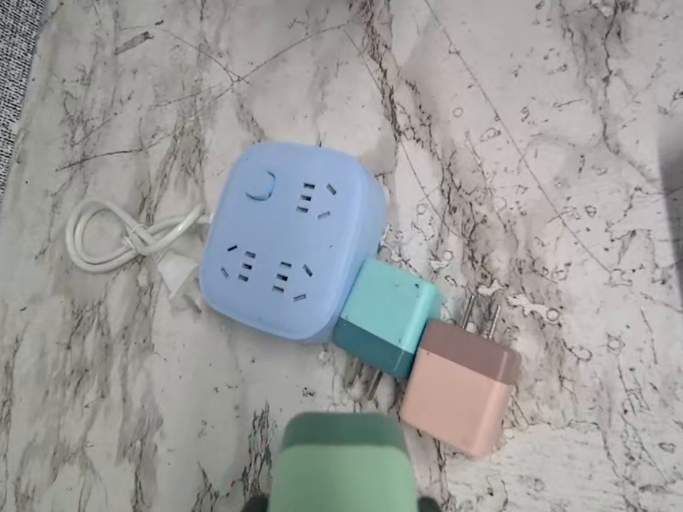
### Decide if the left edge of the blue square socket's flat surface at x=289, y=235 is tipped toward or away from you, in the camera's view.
away

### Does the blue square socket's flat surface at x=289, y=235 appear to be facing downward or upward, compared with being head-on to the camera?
up

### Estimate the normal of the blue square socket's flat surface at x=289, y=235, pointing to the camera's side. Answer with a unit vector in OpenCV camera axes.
(-0.44, -0.22, -0.87)

